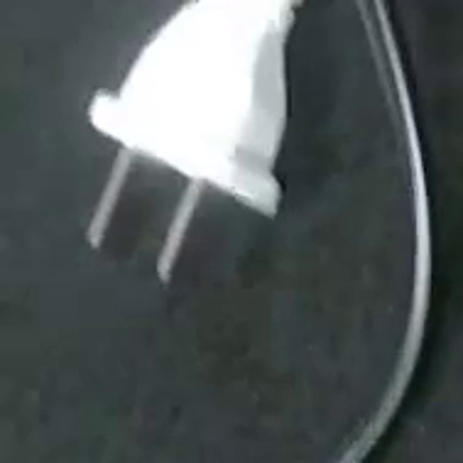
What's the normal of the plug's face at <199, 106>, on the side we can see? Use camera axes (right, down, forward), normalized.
x=-0.33, y=-0.08, z=-0.94
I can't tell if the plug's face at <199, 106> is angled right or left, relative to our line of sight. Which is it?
left
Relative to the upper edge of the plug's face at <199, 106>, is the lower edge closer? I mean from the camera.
yes
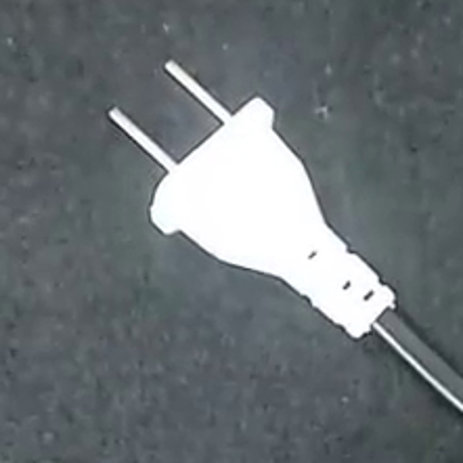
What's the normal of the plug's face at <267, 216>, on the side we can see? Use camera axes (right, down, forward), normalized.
x=-0.11, y=-0.35, z=-0.93
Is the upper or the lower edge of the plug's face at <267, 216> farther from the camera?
the upper edge
